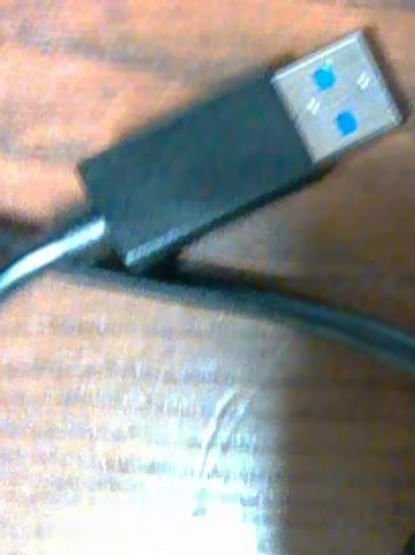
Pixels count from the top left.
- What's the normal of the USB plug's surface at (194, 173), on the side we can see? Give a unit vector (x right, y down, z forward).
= [-0.34, 0.03, -0.94]
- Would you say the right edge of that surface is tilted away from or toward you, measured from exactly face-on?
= Toward me.
